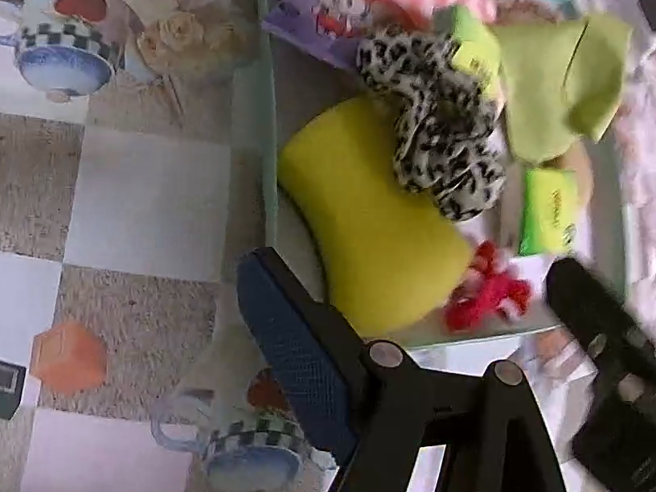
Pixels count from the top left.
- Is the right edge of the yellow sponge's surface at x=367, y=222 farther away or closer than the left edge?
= Farther away
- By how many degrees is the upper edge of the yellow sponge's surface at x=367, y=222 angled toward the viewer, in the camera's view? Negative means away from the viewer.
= -7
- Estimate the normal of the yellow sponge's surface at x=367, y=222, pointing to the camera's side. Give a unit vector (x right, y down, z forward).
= (0.36, -0.07, -0.93)
